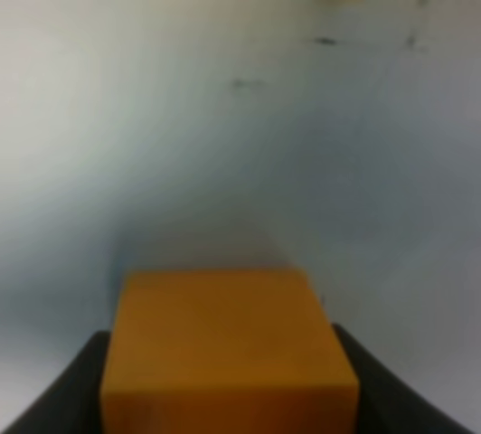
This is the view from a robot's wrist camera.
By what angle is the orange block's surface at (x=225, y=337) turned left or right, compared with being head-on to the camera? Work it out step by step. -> Normal (right, down, forward): (0.06, -0.92, -0.39)
Result: right by 5°
